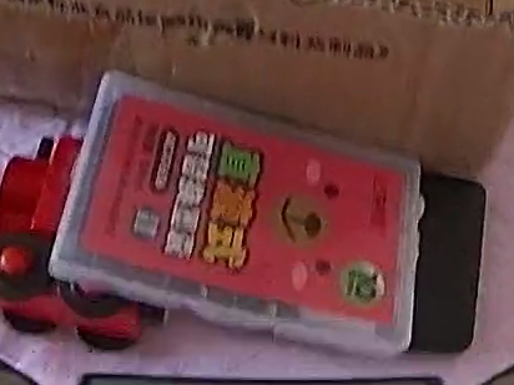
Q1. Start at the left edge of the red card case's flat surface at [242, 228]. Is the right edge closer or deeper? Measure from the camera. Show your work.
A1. Normal (right, down, forward): x=0.31, y=-0.41, z=-0.86
Result: Deeper

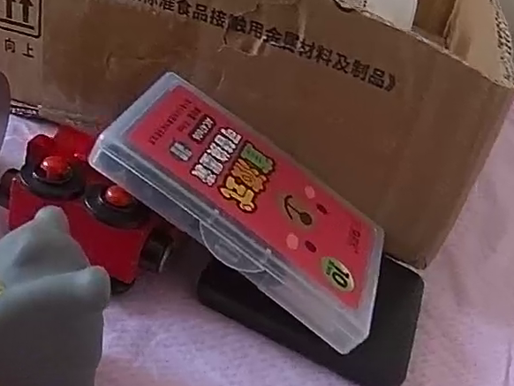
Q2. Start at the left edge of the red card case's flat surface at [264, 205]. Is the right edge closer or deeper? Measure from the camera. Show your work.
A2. Normal (right, down, forward): x=0.55, y=-0.66, z=-0.51
Result: Deeper

